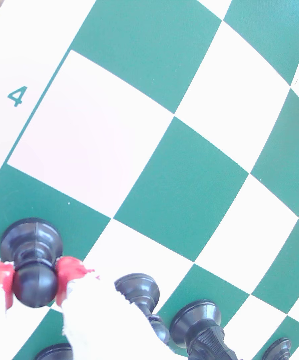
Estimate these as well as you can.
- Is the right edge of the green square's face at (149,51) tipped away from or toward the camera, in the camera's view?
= Away
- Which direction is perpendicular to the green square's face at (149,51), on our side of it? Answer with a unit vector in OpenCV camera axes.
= (0.32, 0.30, -0.90)
